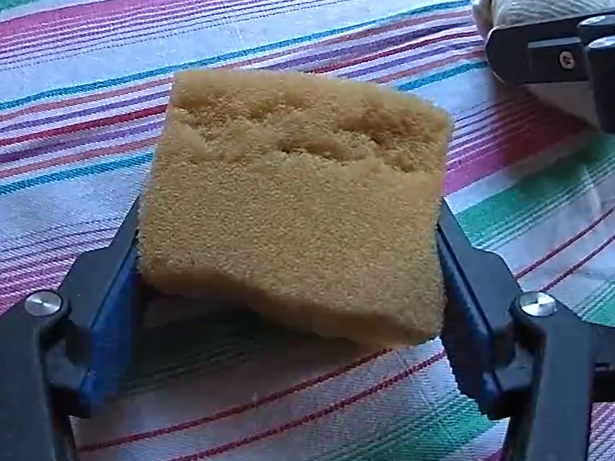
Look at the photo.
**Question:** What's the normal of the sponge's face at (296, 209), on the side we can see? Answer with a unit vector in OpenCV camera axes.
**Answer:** [0.04, -0.40, -0.92]

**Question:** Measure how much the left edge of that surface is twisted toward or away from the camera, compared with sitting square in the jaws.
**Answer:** 0 degrees

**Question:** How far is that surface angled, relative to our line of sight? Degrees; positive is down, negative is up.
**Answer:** -26

